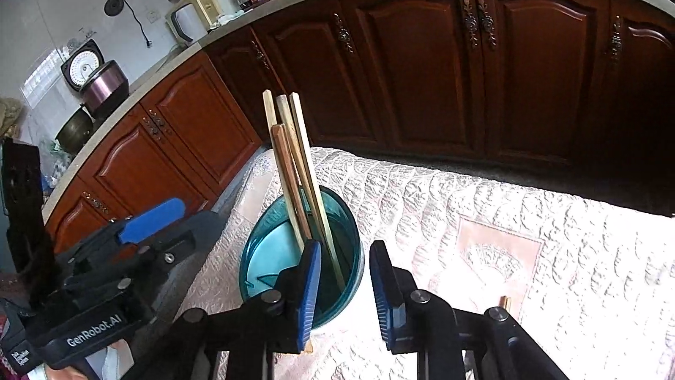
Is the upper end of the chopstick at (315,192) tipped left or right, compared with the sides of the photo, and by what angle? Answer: Left by 15 degrees.
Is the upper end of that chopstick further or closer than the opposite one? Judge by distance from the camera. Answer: Closer.
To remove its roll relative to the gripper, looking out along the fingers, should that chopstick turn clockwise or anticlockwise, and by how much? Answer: Turn it clockwise by 13 degrees.
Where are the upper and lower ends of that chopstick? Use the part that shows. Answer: (290,93) and (343,290)
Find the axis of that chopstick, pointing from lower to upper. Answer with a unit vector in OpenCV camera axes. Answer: (-0.23, -0.94, -0.27)
